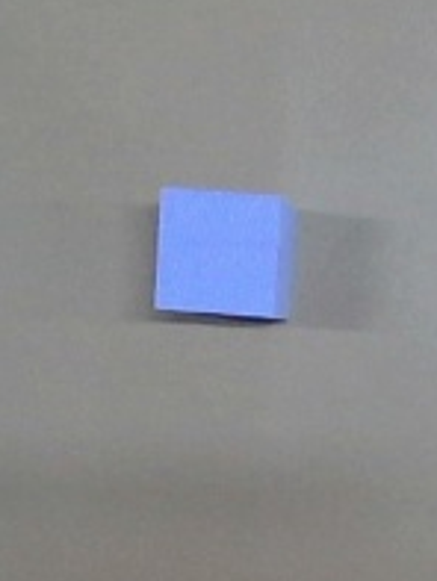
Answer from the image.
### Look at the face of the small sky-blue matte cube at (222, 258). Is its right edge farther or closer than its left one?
closer

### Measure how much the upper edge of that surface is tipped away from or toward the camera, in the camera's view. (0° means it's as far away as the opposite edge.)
4° away

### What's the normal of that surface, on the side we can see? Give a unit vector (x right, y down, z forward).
[-0.19, -0.03, -0.98]

